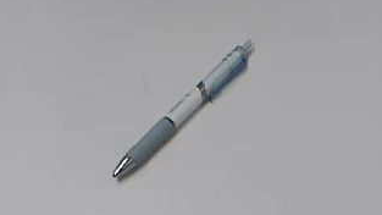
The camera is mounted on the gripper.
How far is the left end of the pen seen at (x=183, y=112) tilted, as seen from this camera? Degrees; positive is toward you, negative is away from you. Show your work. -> Ends: left (x=113, y=176); right (x=254, y=45)
Axis, right to left (right, down, forward): (-0.66, 0.60, -0.46)
Result: 27
